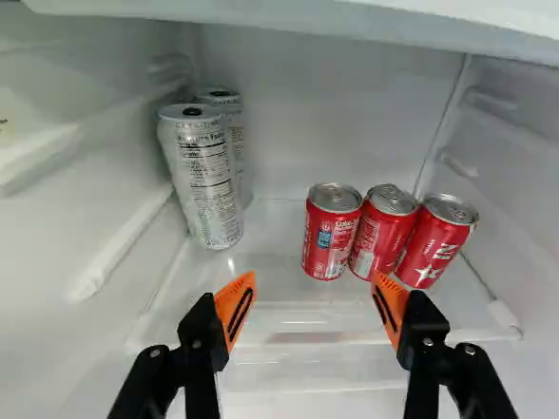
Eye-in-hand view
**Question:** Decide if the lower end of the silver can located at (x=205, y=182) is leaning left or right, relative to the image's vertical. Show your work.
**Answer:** Ends: lower (x=222, y=248); upper (x=186, y=104)
Result: Right

